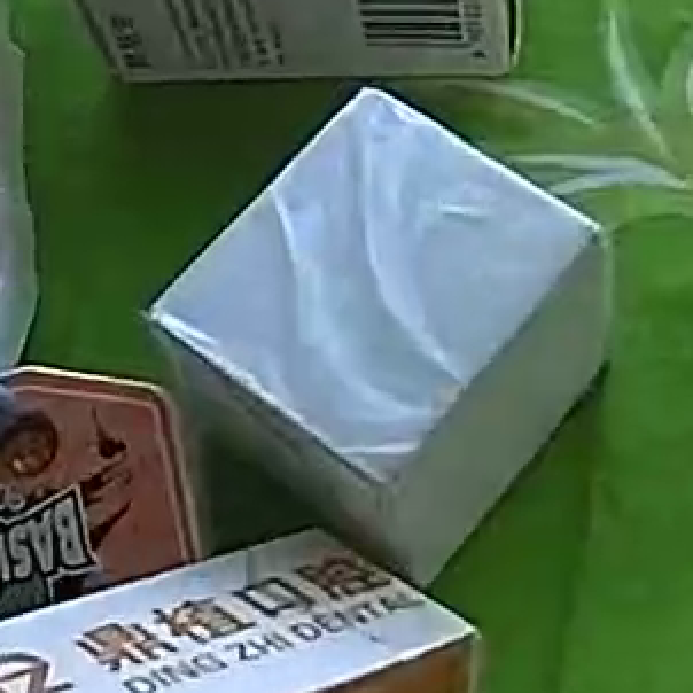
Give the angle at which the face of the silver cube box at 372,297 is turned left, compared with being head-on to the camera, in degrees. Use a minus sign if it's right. 10
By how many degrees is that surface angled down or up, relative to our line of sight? Up by 31°
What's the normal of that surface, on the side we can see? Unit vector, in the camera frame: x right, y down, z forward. x=-0.17, y=-0.48, z=-0.86
